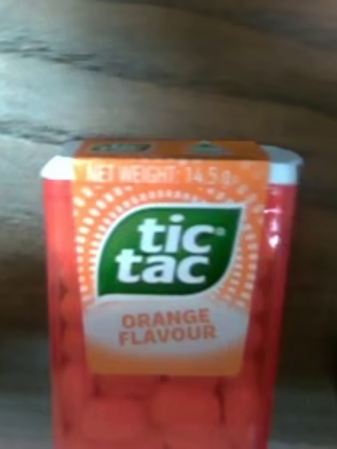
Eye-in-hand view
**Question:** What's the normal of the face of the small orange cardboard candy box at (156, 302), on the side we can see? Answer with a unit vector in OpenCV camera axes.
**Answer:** [0.01, 0.36, -0.93]

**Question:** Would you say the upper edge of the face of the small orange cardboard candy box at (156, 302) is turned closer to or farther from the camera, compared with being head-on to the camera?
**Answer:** Closer.

